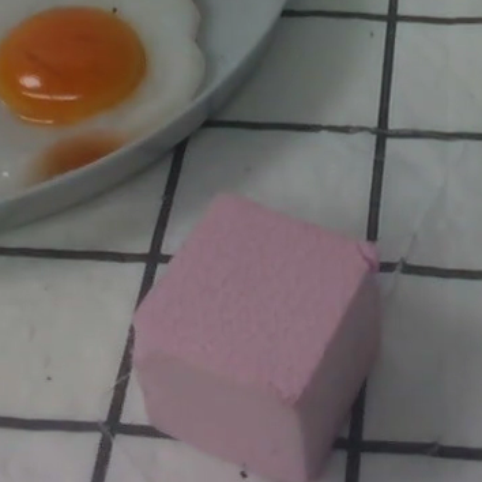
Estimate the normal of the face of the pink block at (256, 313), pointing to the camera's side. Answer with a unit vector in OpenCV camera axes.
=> [-0.12, -0.56, -0.82]
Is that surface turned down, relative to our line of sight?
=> No
